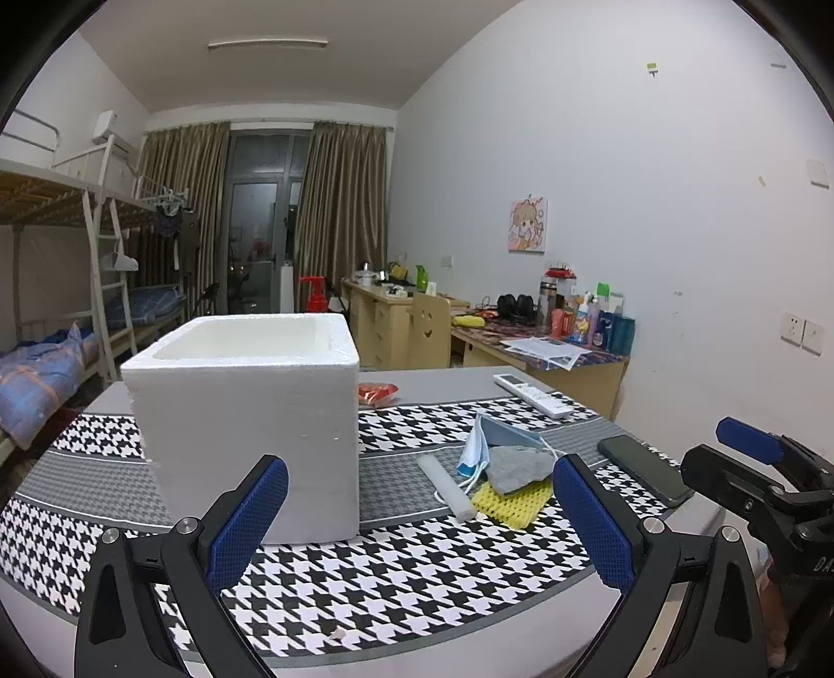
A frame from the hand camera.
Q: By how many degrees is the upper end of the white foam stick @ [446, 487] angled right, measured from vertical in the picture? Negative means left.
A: -37
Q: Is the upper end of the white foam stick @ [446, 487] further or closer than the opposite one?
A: further
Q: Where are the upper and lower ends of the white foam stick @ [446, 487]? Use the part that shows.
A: [422, 454] and [471, 519]
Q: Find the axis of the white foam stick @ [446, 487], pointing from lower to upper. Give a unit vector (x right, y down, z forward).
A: (-0.36, -0.21, 0.91)
